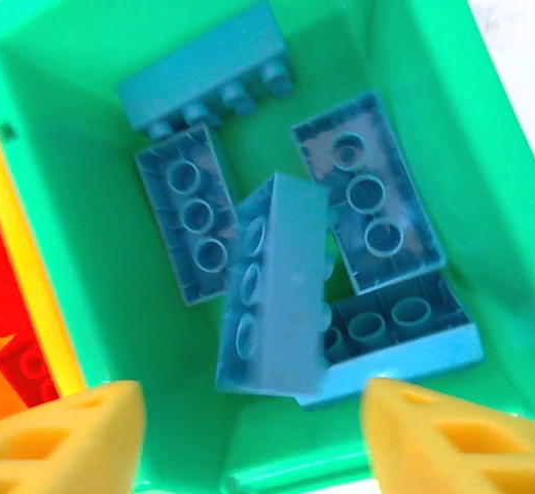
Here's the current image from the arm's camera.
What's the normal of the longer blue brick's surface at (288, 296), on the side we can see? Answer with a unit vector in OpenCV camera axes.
x=0.43, y=-0.24, z=-0.87
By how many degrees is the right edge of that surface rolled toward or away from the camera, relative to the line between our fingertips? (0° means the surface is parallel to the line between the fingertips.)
24 degrees away
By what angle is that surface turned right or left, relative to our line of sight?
29 degrees right
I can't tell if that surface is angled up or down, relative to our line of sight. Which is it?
up
